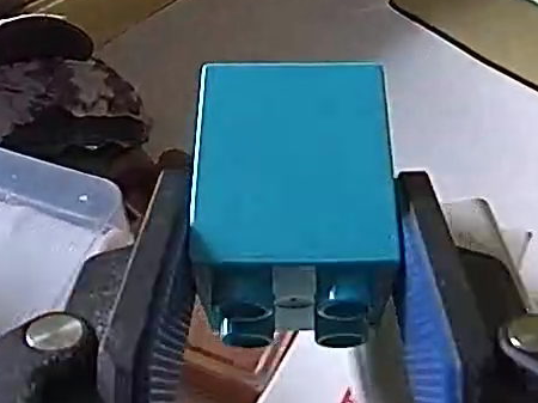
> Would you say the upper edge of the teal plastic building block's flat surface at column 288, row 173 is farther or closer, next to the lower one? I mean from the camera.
farther
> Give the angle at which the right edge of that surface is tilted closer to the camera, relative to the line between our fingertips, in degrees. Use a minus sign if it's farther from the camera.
4
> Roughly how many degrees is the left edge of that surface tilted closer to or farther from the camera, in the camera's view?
farther by 4 degrees
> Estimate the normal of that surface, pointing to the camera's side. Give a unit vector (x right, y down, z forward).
[-0.09, -0.46, -0.88]
